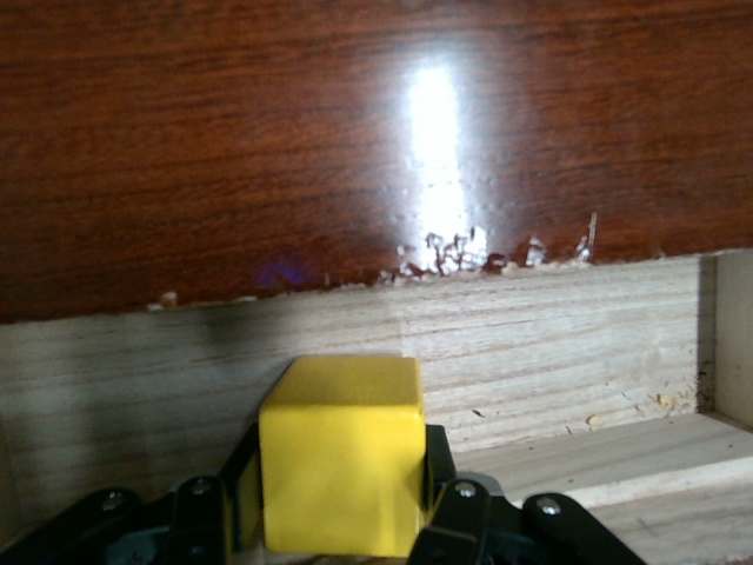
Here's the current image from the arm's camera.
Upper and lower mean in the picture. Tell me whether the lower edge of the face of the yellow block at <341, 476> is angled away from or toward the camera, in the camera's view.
away
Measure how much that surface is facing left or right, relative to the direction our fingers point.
left by 2 degrees
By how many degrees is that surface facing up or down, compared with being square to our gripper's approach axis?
0 degrees
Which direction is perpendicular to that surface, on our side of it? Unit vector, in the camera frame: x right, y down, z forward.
[-0.03, 0.11, -0.99]
